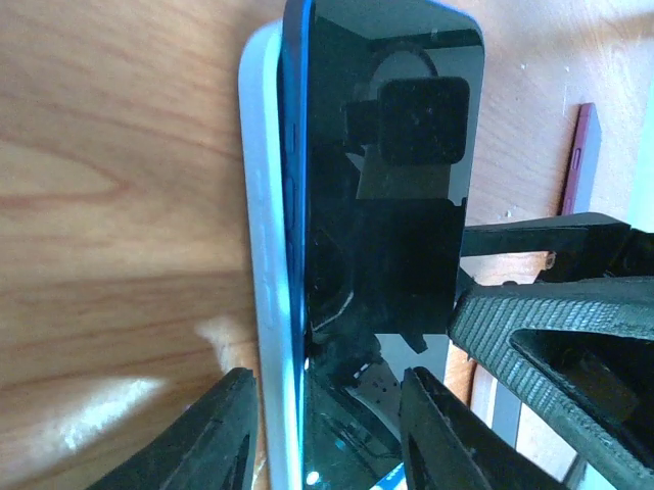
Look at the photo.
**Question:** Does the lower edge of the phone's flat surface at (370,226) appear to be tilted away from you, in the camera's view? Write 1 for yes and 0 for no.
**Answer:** 1

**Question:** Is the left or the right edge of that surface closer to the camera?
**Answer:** left

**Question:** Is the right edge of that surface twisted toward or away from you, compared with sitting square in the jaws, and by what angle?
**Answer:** 30° away

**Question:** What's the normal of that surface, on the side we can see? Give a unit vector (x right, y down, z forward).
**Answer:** x=0.50, y=0.23, z=-0.84

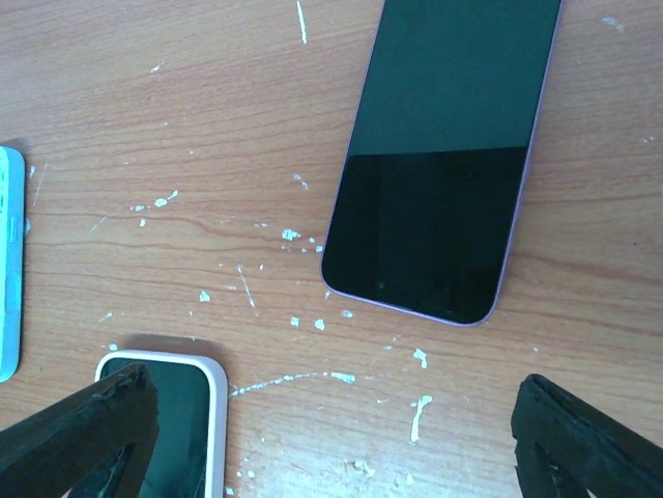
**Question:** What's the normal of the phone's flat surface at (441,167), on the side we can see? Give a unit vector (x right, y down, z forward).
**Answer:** x=-0.36, y=-0.12, z=-0.93

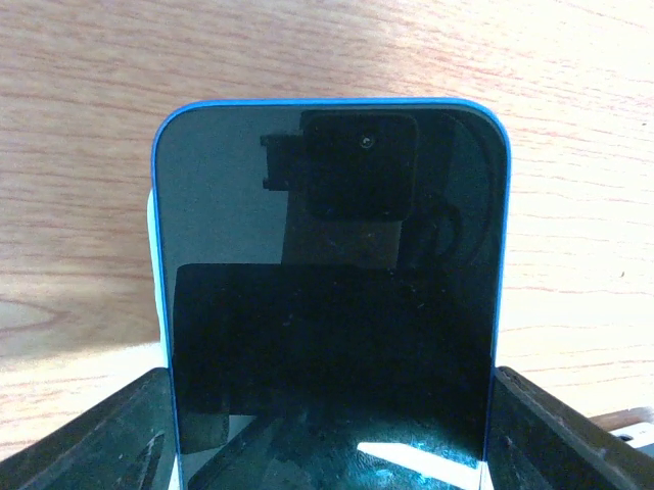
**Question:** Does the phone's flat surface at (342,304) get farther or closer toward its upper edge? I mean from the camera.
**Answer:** closer

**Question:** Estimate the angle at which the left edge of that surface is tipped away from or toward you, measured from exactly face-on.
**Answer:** 3° toward

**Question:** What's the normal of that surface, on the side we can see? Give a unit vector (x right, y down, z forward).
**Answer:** x=0.01, y=0.10, z=-0.99

